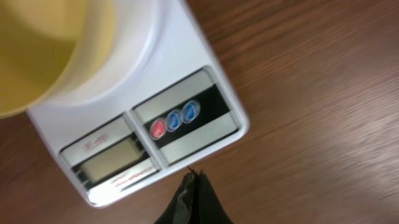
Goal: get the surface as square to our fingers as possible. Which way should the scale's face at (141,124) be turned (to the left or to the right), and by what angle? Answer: turn it right by 2 degrees
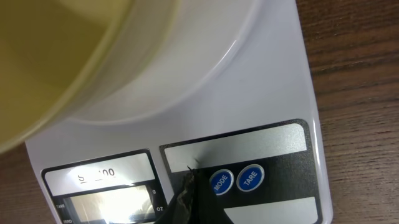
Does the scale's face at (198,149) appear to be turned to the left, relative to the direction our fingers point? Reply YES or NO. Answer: YES
